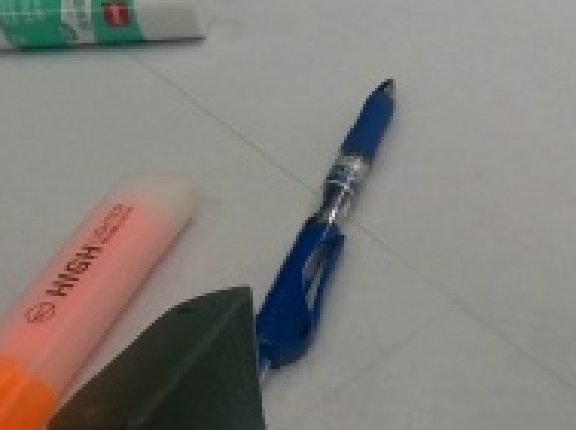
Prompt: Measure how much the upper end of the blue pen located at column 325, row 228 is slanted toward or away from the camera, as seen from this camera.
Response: 48 degrees away.

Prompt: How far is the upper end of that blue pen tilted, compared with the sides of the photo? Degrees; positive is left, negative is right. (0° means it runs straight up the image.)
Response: -23

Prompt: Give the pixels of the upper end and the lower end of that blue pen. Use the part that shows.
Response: column 388, row 79 and column 262, row 377

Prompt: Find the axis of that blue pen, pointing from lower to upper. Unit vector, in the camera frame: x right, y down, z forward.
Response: (0.32, -0.64, 0.70)

